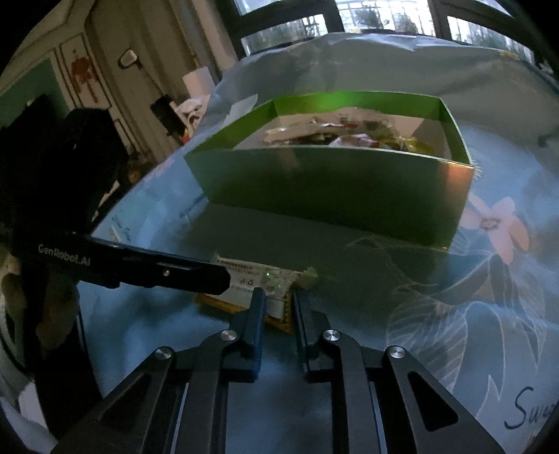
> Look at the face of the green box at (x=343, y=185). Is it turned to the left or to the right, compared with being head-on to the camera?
to the left
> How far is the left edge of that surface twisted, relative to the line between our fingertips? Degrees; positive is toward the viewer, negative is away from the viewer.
-31
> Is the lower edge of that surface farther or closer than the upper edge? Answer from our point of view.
farther
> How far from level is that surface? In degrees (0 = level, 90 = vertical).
89 deg
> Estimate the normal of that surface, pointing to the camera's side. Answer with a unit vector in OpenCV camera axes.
x=-0.51, y=0.69, z=-0.52
